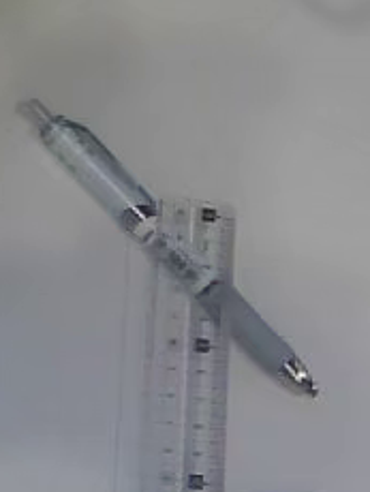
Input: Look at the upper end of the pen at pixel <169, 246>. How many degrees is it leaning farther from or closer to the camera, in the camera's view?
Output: 2 degrees farther
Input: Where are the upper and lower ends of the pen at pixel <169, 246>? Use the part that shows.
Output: <28, 97> and <312, 396>
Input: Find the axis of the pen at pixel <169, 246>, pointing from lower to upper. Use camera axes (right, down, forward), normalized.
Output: [-0.68, -0.73, 0.03]
